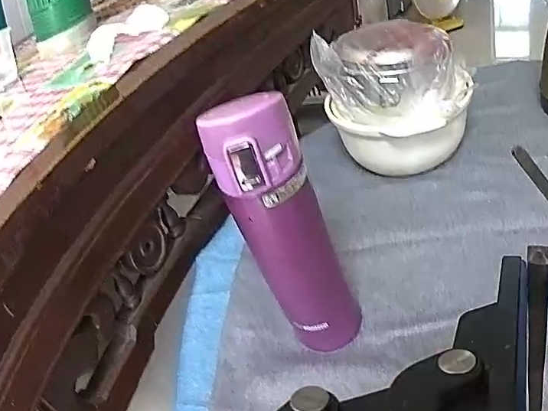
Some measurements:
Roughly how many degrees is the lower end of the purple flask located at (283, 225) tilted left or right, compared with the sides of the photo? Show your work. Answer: Ends: lower (341, 348); upper (237, 97)
Result: Right by 23°.
